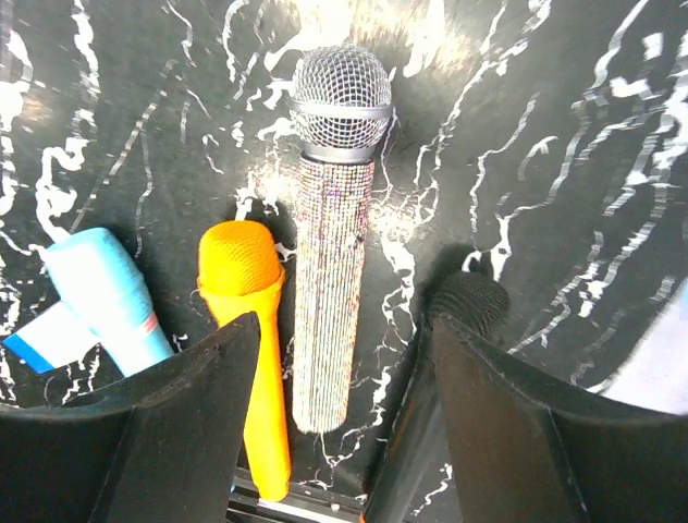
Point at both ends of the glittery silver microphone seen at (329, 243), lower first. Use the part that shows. (316, 435) and (343, 44)
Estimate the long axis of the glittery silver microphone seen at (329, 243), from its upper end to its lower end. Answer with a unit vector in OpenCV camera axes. (-0.08, 0.88, 0.47)
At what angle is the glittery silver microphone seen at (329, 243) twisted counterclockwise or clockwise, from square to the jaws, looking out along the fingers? 5 degrees clockwise.
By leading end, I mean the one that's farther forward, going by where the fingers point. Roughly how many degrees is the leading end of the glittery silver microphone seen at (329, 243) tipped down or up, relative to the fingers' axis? 69 degrees up.
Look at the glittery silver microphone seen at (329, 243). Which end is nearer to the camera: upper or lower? Upper.
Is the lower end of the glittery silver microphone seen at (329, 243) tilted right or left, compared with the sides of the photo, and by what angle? 4 degrees left.
